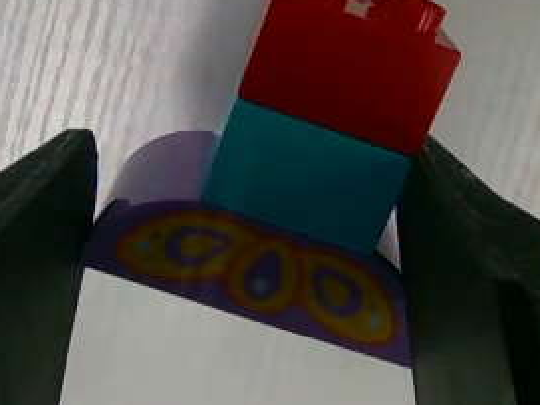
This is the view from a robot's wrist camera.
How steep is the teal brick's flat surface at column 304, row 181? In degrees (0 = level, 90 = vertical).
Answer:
5 degrees
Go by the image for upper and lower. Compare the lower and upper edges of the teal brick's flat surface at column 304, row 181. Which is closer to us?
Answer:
the upper edge
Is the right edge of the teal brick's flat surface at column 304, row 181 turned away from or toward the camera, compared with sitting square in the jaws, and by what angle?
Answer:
0 degrees
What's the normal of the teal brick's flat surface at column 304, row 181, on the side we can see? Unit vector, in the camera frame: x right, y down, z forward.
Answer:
x=-0.01, y=0.44, z=-0.90
